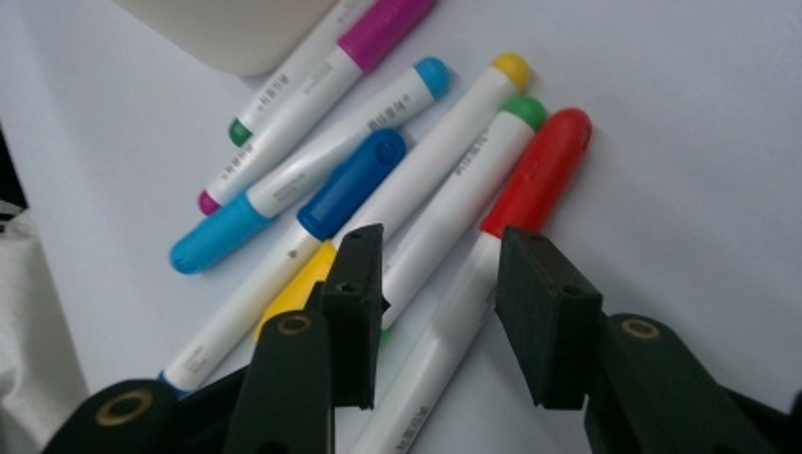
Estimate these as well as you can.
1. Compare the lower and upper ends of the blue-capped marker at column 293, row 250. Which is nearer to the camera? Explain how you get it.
Ends: upper column 396, row 131; lower column 174, row 388
Axis, lower to upper (right, down, forward): x=0.66, y=-0.73, z=-0.15
Result: Upper.
